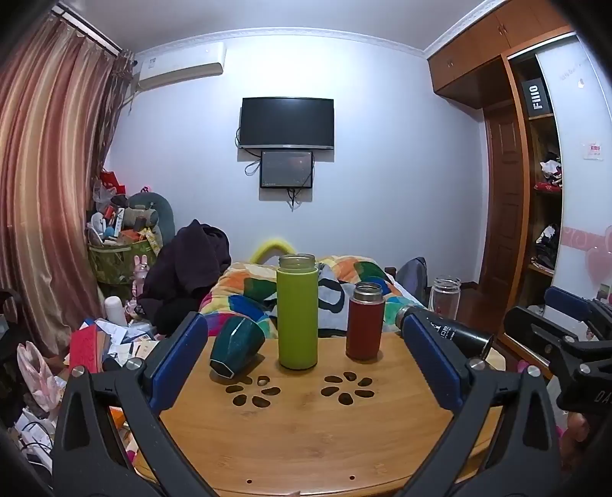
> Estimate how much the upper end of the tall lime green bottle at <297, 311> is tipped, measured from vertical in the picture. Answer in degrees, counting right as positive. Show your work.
Ends: upper <297, 254>; lower <297, 369>
Result: 0
